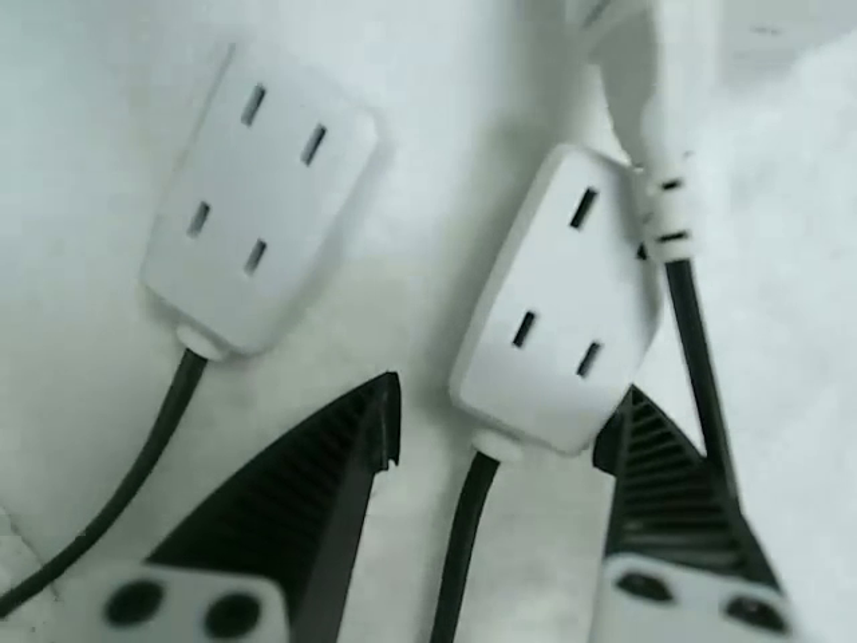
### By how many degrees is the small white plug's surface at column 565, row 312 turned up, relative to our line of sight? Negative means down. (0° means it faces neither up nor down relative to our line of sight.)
-8

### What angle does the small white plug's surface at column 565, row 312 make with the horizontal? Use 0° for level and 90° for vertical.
2 degrees

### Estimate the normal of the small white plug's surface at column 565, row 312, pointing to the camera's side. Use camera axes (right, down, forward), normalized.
[-0.10, 0.15, -0.98]

